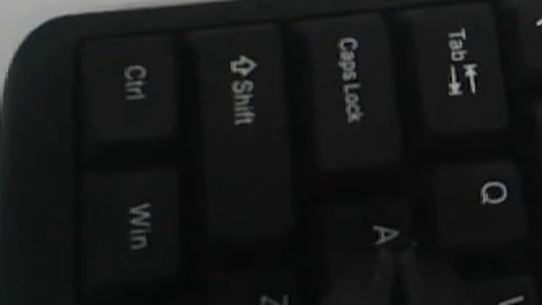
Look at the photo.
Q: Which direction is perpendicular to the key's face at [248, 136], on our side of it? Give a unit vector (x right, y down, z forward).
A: (-0.16, -0.26, -0.95)
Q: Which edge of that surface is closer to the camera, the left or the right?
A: the right edge
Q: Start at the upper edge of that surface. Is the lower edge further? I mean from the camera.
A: nope
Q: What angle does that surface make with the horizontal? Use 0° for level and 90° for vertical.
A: 3°
